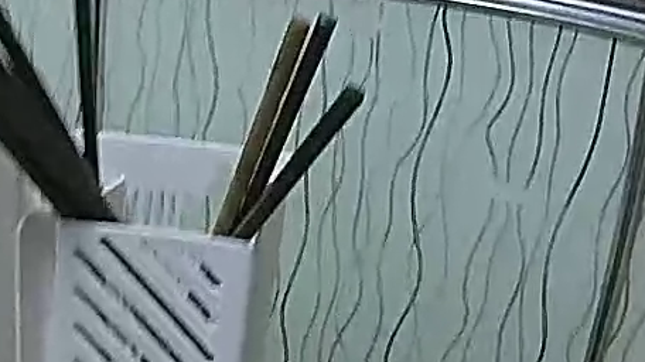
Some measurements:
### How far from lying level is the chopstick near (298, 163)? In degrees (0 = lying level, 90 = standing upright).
52 degrees

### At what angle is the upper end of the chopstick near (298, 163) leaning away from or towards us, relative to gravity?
31 degrees towards us

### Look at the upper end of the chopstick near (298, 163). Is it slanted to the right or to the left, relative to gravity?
to the right

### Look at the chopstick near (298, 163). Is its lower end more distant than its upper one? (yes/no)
yes

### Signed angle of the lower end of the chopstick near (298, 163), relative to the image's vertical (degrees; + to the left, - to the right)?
39

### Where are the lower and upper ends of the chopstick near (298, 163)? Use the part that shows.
(238, 239) and (360, 88)

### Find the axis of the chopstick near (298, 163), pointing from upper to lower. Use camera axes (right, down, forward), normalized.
x=-0.50, y=0.59, z=0.63

